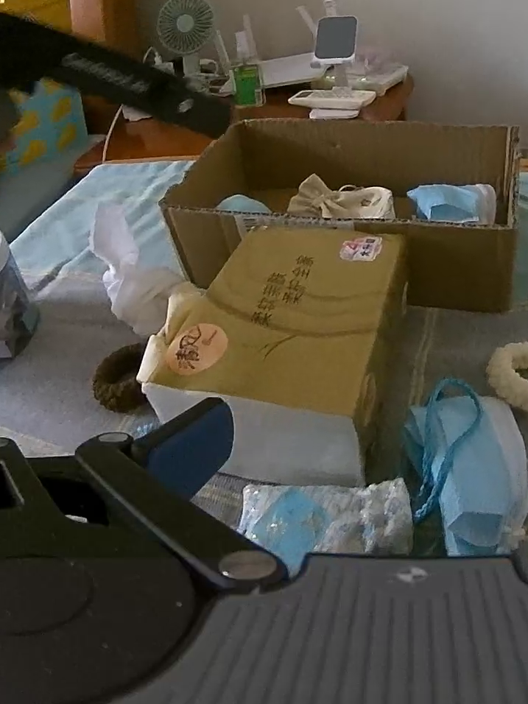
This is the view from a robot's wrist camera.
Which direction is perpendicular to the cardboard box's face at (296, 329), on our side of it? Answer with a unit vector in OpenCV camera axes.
x=-0.19, y=-0.71, z=-0.68

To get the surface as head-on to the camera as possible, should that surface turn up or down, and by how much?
Turn it 48 degrees down

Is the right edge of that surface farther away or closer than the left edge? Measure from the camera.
Closer

